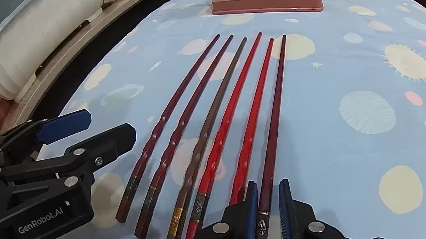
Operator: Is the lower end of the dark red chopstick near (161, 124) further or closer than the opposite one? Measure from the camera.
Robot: Closer.
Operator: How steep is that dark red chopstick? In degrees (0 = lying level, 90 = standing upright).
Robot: 0 degrees.
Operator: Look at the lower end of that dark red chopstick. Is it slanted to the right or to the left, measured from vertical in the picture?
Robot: Left.
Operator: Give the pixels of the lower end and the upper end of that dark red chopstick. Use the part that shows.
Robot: (119, 222) and (219, 34)
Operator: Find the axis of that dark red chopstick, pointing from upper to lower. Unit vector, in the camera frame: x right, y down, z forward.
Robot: x=-0.34, y=0.78, z=-0.52
